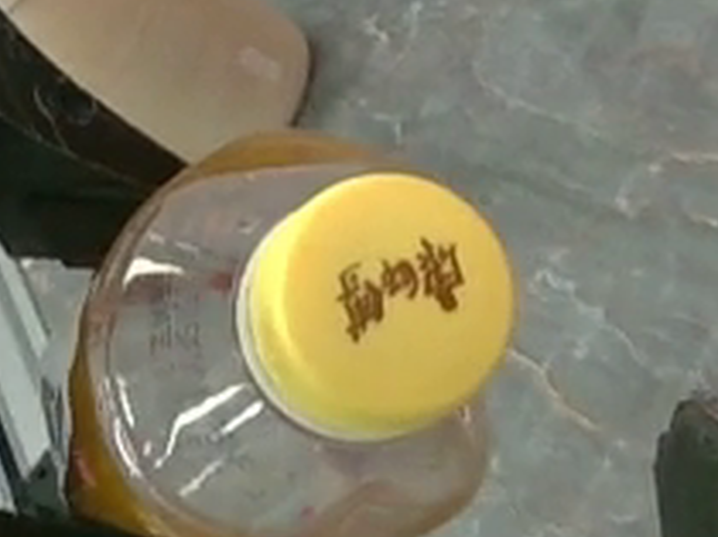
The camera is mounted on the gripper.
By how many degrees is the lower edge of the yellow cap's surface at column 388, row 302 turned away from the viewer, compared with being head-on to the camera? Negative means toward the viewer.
-7

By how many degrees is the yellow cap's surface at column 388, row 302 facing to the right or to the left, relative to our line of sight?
16 deg to the right

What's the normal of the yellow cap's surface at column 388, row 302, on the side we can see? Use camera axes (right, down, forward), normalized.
(0.26, -0.14, -0.96)

